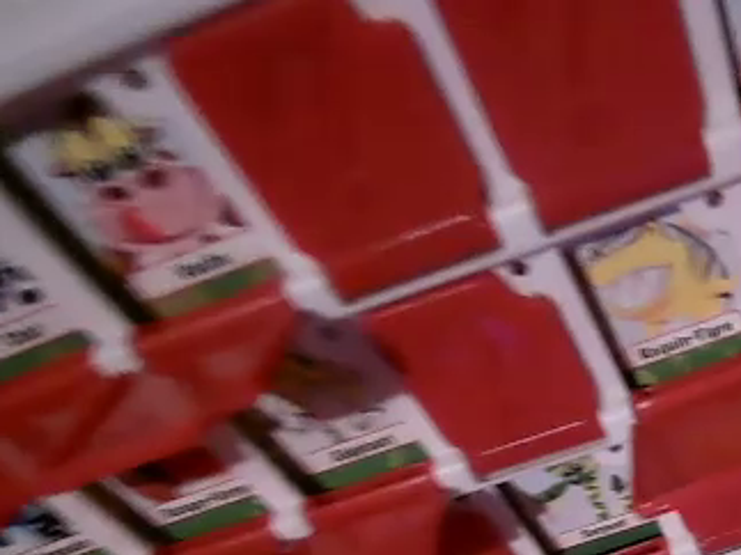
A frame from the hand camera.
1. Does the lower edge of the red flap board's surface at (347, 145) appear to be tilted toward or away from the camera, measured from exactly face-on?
away from the camera
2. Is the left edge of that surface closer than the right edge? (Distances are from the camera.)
nope
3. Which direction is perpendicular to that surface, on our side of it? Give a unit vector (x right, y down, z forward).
[-0.12, 0.46, -0.88]
